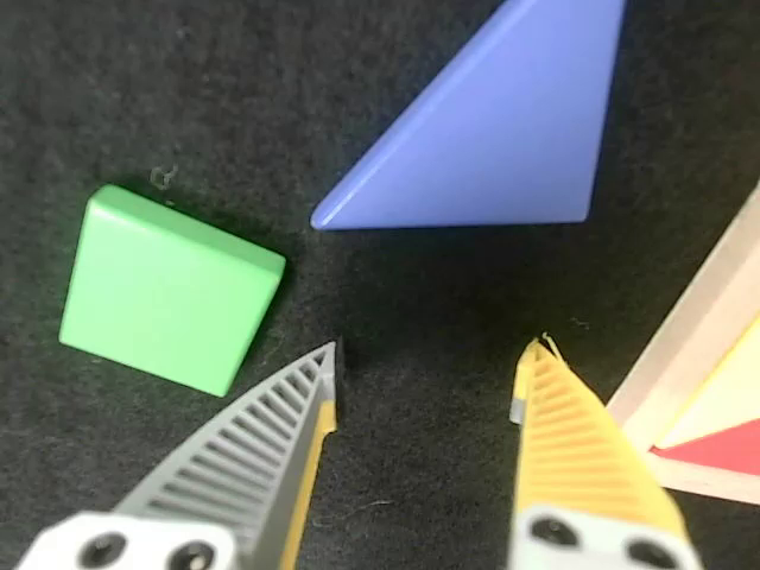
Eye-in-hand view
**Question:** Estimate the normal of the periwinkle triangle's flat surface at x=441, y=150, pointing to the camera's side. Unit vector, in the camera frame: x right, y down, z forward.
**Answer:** x=-0.05, y=0.56, z=-0.83

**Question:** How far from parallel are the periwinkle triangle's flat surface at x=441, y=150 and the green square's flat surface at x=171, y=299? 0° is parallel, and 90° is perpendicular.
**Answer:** 4 deg

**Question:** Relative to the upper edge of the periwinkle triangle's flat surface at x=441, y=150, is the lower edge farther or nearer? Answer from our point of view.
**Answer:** farther

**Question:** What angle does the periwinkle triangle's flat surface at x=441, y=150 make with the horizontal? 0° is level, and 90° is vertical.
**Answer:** 3 deg

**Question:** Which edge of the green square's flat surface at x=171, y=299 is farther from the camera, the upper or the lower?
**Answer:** the lower edge

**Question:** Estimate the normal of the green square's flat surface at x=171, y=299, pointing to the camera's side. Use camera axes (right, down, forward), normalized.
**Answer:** x=0.02, y=0.55, z=-0.84

